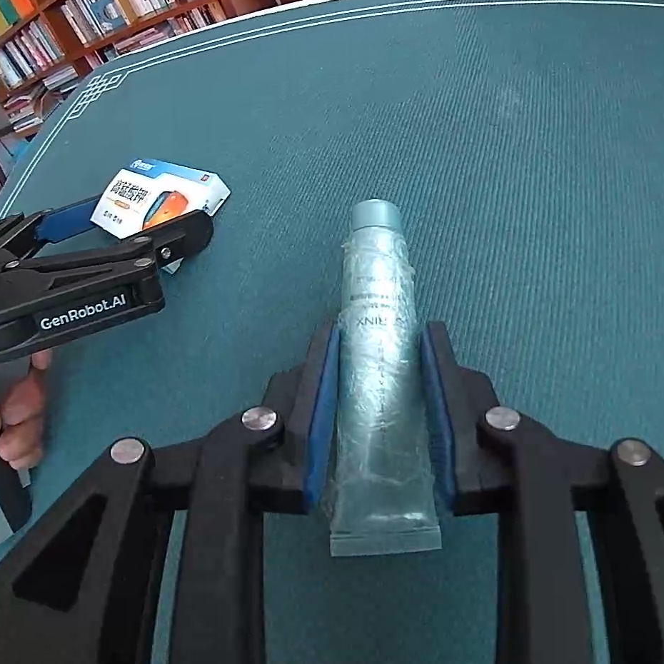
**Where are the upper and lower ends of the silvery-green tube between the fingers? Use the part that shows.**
<375, 199> and <389, 556>

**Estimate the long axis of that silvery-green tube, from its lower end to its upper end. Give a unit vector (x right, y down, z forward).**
x=0.03, y=-0.86, z=0.52

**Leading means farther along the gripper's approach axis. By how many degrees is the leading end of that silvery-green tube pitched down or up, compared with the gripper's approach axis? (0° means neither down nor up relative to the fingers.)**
30° up

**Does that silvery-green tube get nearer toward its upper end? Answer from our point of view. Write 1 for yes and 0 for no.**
0

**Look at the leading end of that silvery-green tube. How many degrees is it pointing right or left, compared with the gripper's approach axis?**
2° left

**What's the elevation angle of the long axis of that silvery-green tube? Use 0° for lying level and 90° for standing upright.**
9°

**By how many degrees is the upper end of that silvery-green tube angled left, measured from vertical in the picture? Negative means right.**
2

